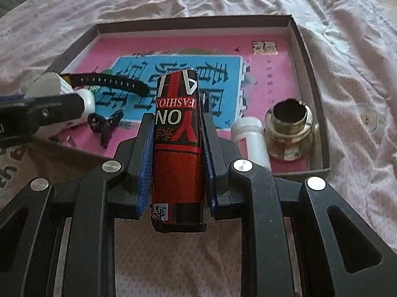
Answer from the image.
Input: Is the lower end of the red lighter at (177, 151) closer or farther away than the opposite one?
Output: Closer.
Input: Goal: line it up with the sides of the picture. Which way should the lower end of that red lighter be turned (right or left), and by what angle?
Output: 0°.
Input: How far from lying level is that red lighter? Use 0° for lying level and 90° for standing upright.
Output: 17°.
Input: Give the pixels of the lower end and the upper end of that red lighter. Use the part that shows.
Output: (178, 232) and (177, 69)
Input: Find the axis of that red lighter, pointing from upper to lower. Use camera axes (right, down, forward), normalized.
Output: [0.04, 0.97, -0.24]
